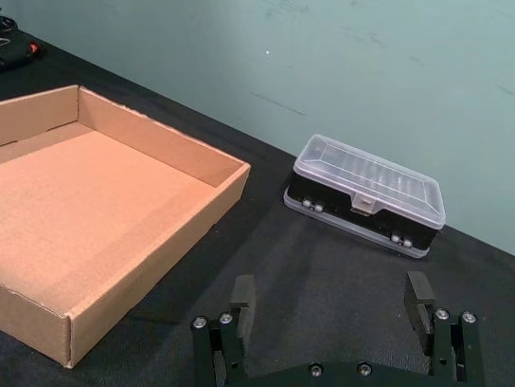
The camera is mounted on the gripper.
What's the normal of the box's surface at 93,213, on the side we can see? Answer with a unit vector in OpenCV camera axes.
[0.25, -0.79, -0.56]
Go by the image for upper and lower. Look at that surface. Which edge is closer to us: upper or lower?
The lower edge
